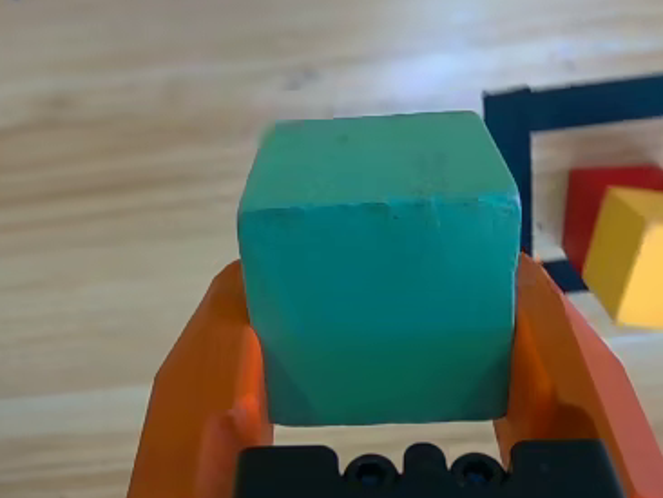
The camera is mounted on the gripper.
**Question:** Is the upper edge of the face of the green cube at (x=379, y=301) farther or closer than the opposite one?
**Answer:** Closer.

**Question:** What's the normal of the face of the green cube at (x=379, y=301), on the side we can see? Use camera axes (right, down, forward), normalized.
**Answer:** (-0.05, 0.46, -0.89)

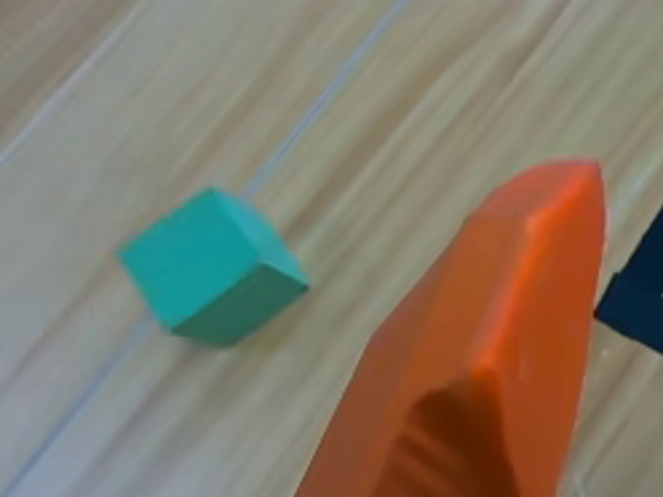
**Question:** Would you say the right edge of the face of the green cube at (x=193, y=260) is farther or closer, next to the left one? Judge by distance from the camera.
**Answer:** Closer.

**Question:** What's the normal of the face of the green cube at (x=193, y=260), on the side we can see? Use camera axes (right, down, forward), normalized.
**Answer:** (-0.41, -0.26, -0.88)

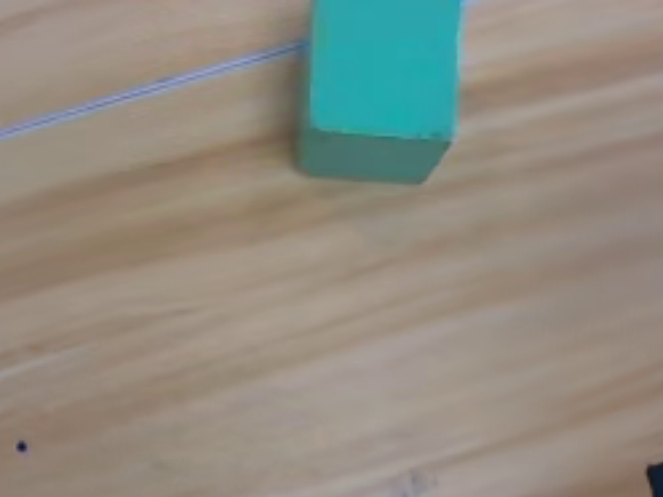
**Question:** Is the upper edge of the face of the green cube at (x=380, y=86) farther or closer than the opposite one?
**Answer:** Farther.

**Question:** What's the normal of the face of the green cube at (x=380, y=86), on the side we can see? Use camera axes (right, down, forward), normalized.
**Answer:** (0.11, -0.21, -0.97)

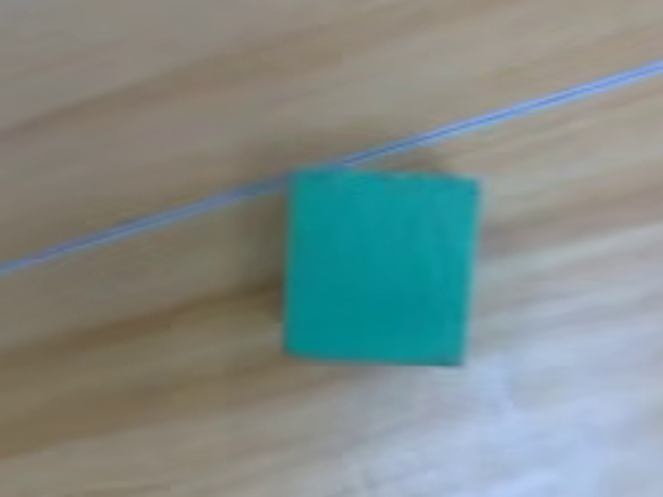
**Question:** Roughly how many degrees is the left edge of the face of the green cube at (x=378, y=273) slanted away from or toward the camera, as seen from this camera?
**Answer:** Toward by 3°.

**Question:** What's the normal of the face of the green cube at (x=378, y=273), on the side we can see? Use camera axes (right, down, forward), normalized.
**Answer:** (0.01, 0.05, -1.00)

